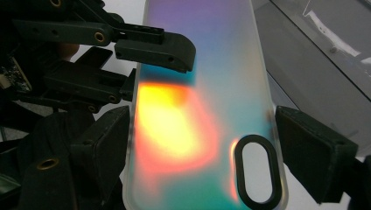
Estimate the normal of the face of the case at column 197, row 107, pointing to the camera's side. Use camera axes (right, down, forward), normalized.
x=-0.04, y=-0.40, z=-0.92
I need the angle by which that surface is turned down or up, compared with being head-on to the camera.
Up by 23 degrees.
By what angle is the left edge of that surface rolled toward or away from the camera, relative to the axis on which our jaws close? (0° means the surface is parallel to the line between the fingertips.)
Away by 3 degrees.
